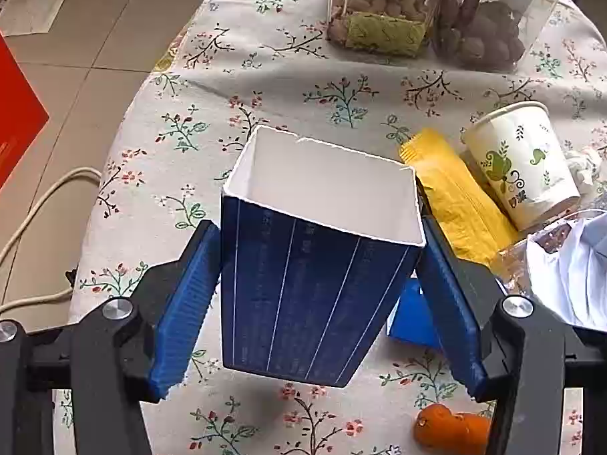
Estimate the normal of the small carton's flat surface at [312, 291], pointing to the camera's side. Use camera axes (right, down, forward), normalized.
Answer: x=-0.13, y=0.67, z=-0.73
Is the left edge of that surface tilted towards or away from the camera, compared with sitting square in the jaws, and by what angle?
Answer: 6 degrees away
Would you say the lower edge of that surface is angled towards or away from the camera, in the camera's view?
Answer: Away
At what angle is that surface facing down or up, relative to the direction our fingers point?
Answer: 13 degrees down
